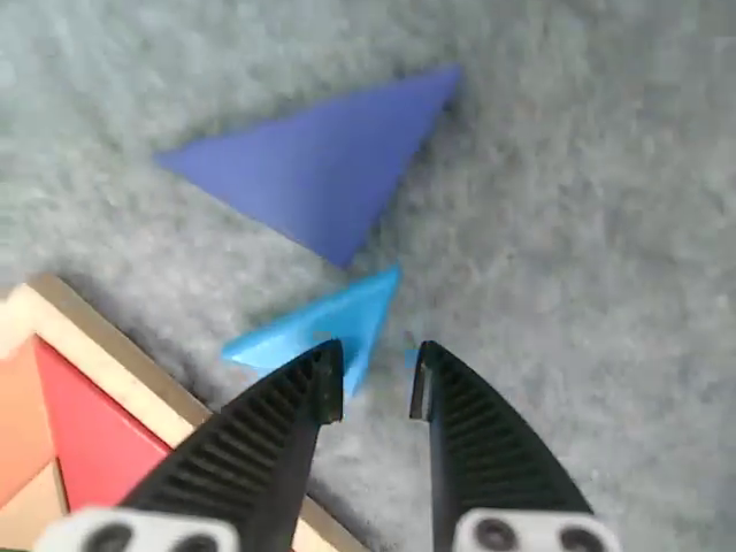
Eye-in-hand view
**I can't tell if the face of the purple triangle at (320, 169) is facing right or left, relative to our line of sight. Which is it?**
Left.

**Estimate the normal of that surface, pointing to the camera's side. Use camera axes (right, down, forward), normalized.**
[-0.14, 0.30, -0.94]

